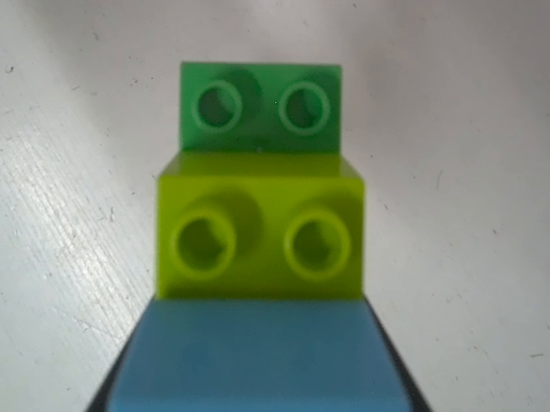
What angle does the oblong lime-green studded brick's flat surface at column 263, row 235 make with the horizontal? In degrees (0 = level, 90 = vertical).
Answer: 5 deg.
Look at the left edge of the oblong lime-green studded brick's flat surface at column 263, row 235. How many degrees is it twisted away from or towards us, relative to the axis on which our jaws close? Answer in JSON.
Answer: {"direction": "towards", "degrees": 4}
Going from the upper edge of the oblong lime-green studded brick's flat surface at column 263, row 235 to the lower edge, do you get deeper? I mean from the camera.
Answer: Yes.
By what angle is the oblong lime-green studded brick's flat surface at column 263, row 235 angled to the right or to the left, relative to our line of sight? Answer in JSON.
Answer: {"direction": "right", "degrees": 5}
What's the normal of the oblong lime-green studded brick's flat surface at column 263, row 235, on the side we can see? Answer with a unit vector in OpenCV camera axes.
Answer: [0.10, 0.25, -0.96]
